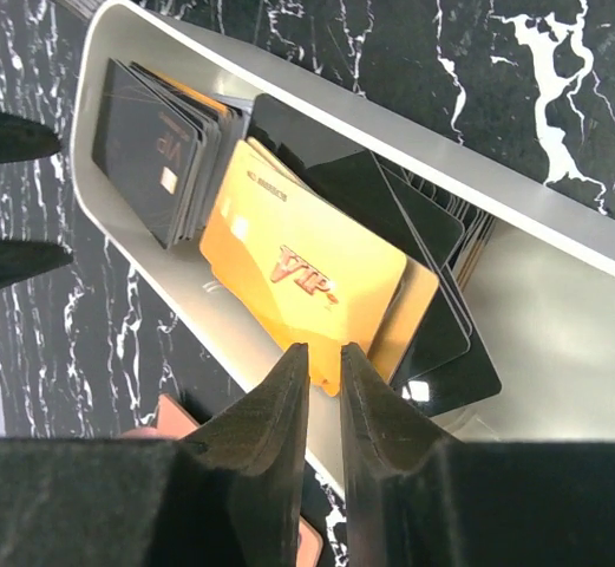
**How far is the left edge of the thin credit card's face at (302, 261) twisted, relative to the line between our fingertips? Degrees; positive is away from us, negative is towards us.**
44

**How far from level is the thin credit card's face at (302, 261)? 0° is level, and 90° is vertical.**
2°

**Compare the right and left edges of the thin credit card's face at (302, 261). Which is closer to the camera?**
The right edge

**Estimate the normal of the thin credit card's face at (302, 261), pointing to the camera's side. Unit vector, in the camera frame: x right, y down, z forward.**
[-0.71, 0.06, -0.70]

